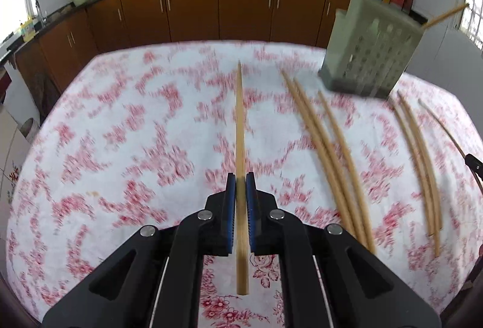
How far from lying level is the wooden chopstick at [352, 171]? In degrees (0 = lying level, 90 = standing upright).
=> 0°
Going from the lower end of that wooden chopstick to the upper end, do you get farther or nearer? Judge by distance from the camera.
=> farther
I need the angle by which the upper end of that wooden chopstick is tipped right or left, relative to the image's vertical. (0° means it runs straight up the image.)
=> 18° left
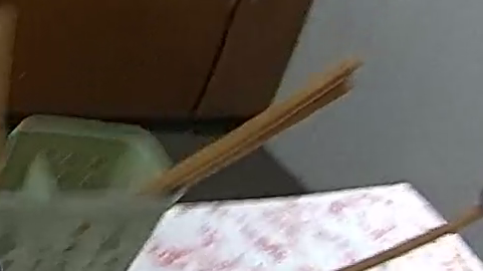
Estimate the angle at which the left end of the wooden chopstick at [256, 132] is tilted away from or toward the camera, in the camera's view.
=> 15° away
